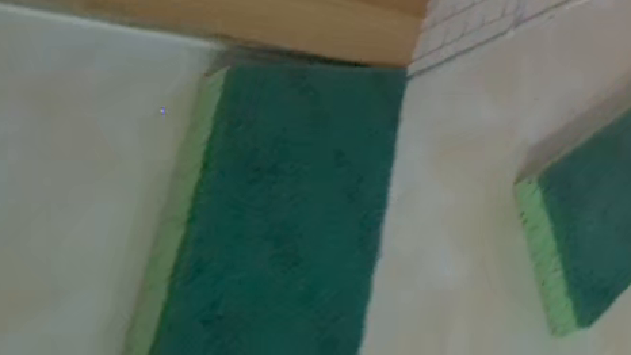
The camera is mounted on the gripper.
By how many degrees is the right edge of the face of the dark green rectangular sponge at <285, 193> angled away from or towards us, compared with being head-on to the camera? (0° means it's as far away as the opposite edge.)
31° away from us.
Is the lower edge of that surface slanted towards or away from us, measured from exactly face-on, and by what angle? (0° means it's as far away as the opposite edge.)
8° towards us.
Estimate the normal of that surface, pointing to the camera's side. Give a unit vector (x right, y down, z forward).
(0.52, -0.13, -0.84)
